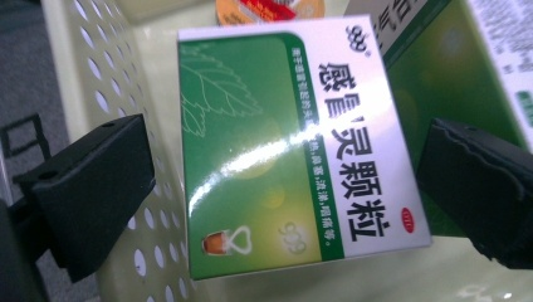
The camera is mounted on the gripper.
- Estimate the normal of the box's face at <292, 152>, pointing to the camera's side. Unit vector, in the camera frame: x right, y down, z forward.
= (0.04, -0.27, -0.96)
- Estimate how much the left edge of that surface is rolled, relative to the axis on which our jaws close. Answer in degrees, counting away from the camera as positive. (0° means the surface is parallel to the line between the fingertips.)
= -2
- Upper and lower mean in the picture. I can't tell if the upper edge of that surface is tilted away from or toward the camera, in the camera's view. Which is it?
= Away from the camera.
